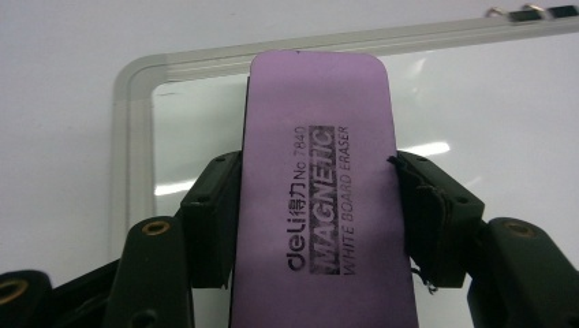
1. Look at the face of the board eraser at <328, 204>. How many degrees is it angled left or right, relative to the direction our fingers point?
right by 4°
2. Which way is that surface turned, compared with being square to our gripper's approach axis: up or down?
up
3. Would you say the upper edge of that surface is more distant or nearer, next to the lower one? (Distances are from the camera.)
more distant
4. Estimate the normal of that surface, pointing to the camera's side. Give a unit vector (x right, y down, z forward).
[0.06, -0.34, -0.94]
